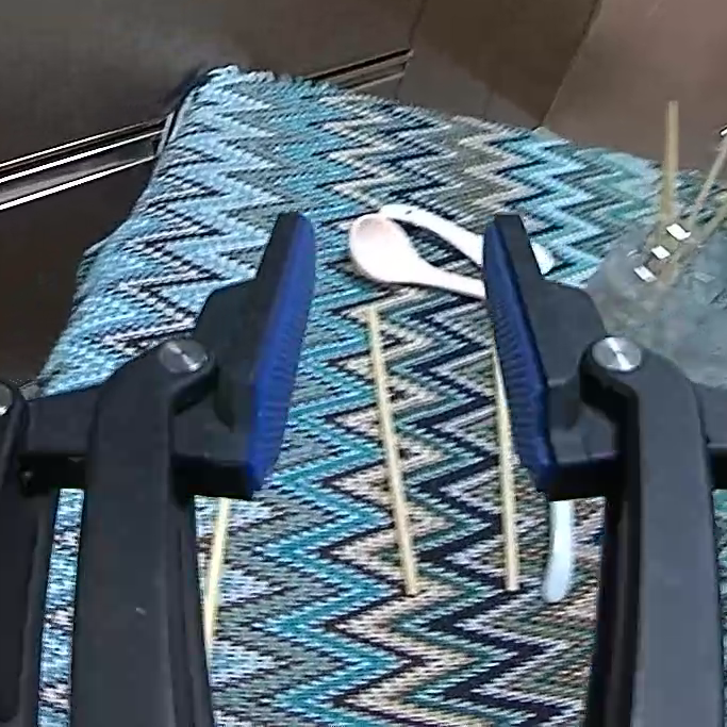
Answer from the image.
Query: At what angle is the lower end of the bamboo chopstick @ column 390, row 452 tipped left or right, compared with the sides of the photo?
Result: right by 8 degrees
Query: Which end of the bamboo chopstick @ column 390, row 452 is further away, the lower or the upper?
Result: upper
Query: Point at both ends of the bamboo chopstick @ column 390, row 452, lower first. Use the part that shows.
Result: column 413, row 596 and column 370, row 305
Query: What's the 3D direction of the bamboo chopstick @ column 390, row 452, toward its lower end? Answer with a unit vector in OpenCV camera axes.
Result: [0.09, 0.85, -0.51]
